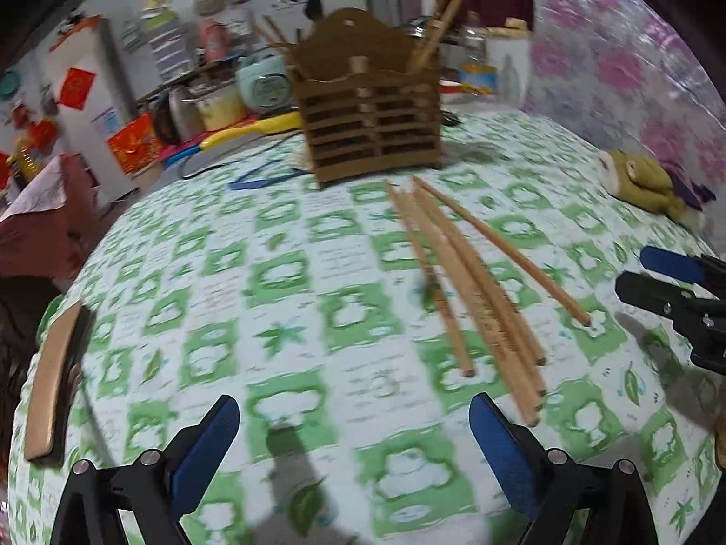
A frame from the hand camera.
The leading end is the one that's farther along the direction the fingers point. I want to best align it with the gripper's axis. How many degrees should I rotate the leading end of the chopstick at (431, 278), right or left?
Turn it 8° right.
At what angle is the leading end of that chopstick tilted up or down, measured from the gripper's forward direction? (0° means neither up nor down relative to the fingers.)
35° up.
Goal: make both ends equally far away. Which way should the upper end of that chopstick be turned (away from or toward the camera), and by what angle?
Turn it 50° toward the camera.
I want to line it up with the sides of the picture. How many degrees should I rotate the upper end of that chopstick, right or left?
Turn it 23° right.
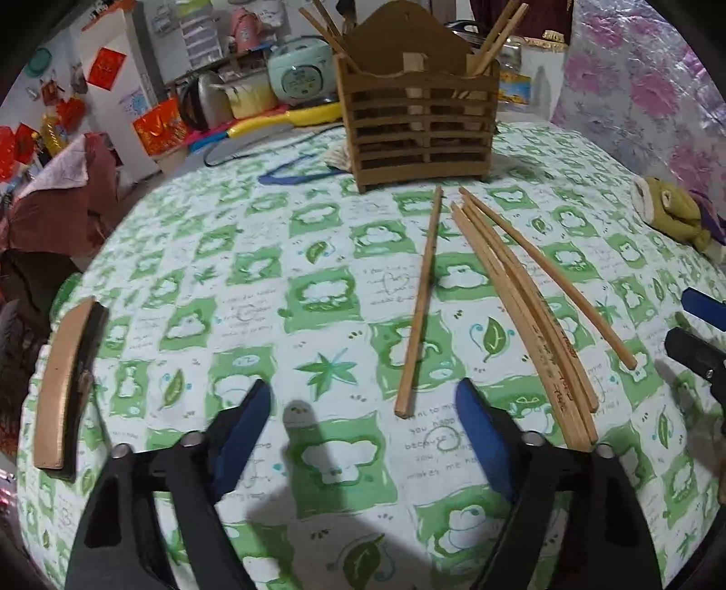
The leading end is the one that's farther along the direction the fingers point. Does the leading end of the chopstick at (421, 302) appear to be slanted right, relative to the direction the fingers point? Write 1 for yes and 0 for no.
1
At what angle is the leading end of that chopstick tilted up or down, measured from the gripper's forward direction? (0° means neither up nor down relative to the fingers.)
37° up.
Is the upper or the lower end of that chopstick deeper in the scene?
Upper.
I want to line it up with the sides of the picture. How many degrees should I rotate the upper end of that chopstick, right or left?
Turn it 10° left.
